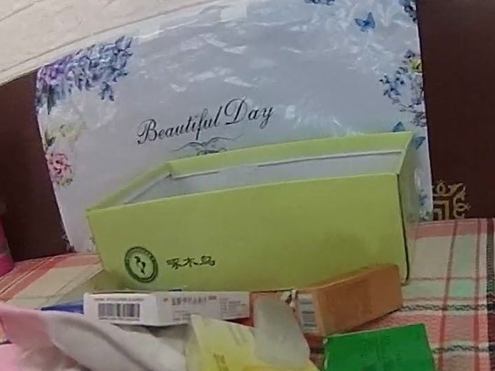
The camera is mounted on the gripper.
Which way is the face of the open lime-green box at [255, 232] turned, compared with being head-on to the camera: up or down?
down
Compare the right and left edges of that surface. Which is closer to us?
right
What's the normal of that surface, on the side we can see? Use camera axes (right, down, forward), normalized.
x=-0.35, y=0.31, z=-0.89
